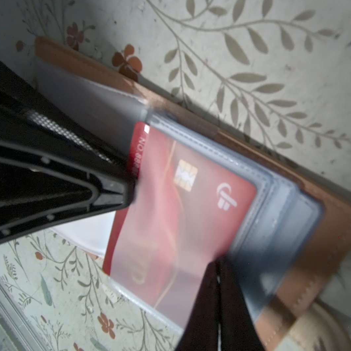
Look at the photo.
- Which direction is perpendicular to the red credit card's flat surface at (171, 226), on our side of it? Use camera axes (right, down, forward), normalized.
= x=-0.51, y=0.29, z=-0.81
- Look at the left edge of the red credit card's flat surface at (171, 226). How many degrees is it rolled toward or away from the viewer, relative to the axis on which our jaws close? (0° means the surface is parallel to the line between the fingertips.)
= 19 degrees away
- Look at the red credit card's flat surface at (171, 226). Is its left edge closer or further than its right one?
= further
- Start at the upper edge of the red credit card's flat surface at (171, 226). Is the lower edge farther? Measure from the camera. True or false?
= true
